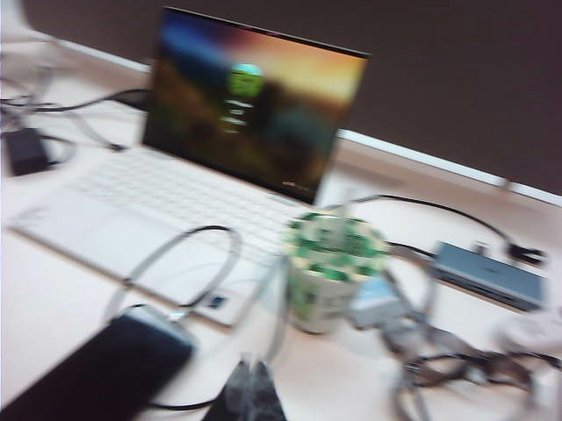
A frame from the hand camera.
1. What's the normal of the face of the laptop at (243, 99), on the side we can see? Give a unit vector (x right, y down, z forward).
x=-0.37, y=0.18, z=-0.91
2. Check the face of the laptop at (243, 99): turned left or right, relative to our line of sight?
Left.
